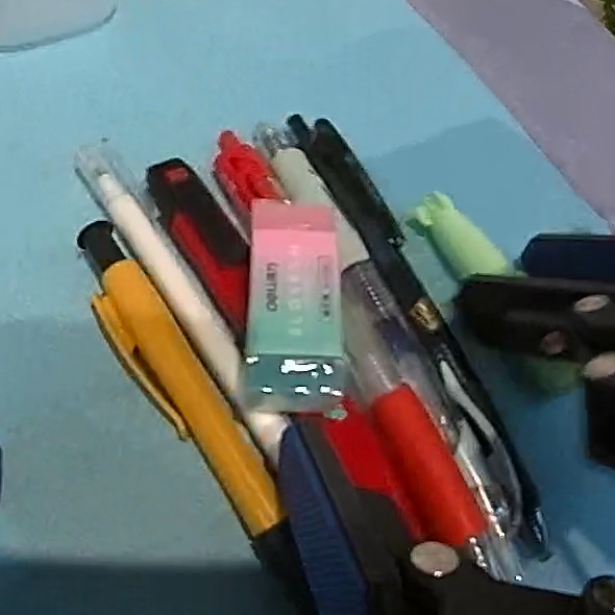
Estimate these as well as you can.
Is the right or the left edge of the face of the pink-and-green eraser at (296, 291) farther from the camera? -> Right.
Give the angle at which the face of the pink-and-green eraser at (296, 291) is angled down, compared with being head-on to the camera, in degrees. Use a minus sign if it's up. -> -33
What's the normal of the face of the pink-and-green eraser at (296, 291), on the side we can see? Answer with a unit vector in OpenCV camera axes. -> (0.15, -0.52, -0.84)
